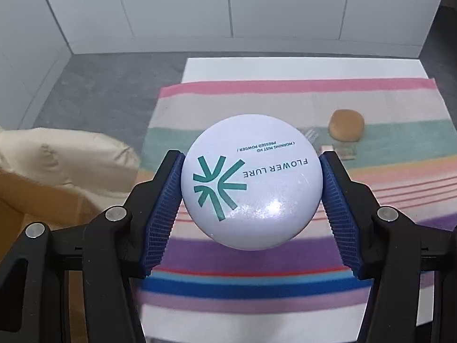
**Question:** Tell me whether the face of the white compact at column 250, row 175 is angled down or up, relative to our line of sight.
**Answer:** up

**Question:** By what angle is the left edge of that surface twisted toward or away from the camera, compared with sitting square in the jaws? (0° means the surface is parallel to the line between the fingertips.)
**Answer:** away by 2 deg

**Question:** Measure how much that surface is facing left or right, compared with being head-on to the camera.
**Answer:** left by 1 deg

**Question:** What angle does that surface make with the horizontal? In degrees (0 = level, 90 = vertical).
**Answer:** 7 deg

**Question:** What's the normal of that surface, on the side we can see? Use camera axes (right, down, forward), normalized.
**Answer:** x=-0.09, y=-0.29, z=-0.95

